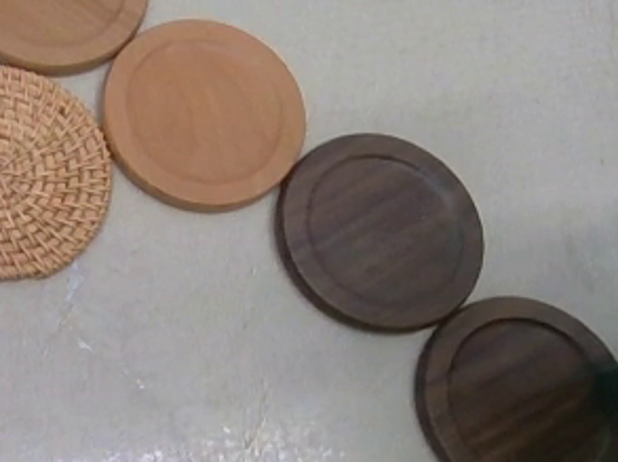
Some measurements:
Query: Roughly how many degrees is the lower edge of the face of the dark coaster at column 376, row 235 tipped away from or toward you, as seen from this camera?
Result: 25° toward me
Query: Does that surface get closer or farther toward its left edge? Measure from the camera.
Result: closer
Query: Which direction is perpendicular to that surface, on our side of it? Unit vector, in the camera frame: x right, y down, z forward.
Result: (0.42, -0.38, -0.82)
